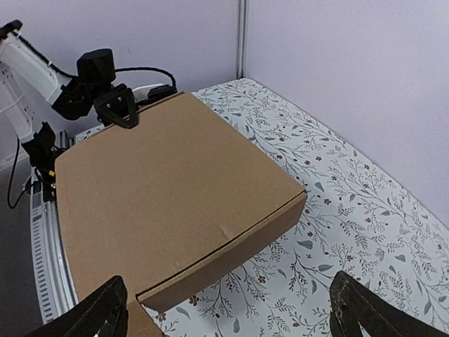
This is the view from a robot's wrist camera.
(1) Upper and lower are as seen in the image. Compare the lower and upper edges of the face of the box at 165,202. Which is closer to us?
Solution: the lower edge
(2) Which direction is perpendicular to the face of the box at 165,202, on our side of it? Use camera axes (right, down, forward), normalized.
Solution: (-0.08, -0.67, -0.74)
